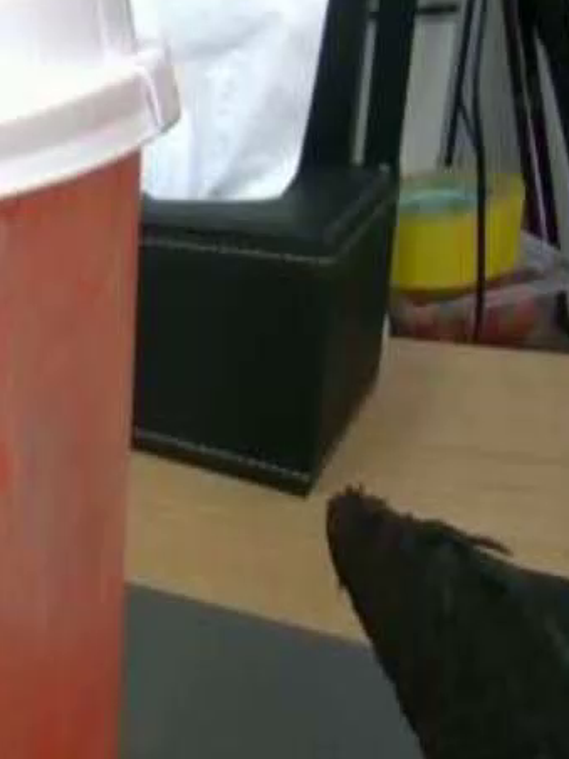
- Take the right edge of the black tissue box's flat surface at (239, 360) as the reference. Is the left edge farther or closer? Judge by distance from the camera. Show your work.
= Normal (right, down, forward): (-0.26, 0.29, -0.92)
Result: Farther.
